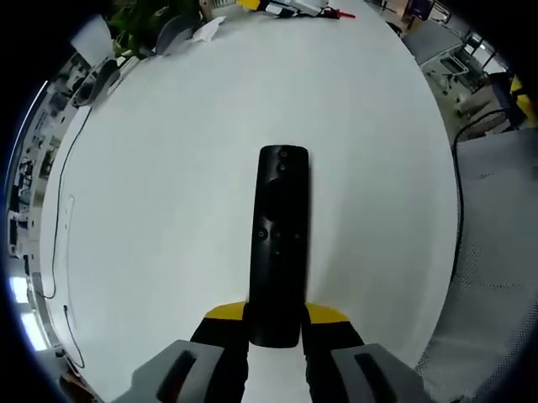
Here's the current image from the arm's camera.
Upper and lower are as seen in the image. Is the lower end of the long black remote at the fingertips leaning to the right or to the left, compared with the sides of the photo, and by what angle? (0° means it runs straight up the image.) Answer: 4° to the left
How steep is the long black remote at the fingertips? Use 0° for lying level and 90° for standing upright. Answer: 0°
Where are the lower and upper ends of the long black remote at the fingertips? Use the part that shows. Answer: (272, 347) and (285, 145)
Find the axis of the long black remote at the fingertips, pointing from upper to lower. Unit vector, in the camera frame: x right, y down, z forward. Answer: [-0.07, 0.97, -0.22]
